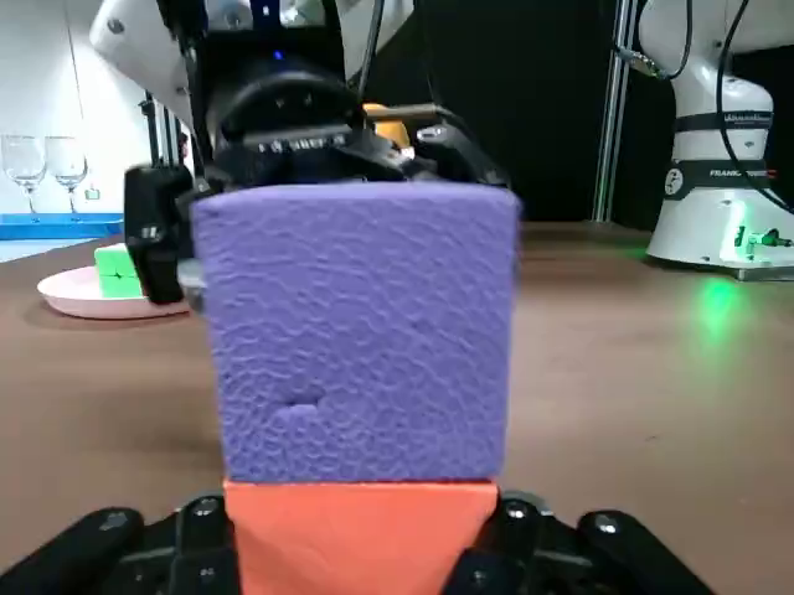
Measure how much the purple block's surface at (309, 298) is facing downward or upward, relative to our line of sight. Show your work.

Normal (right, down, forward): (0.00, 0.25, -0.97)
Result: 14 degrees downward

